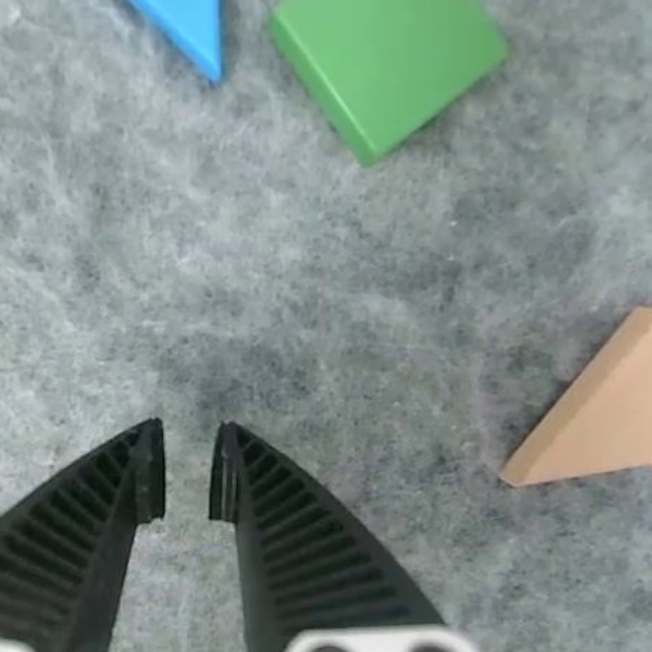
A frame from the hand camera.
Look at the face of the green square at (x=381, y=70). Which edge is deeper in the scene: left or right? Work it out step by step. Normal (right, down, forward): x=0.24, y=0.10, z=-0.96
Result: Right.
